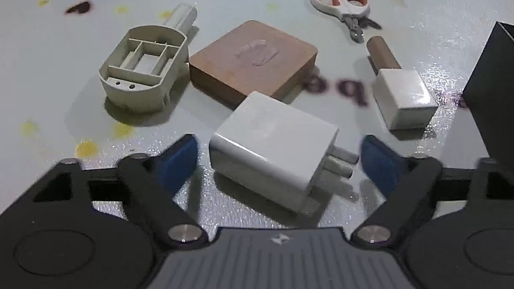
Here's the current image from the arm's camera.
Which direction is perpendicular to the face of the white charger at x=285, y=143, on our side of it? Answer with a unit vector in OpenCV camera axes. (0.02, -0.62, -0.79)
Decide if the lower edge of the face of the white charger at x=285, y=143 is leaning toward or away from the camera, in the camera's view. Toward
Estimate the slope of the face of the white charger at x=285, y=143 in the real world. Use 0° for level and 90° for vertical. 2°
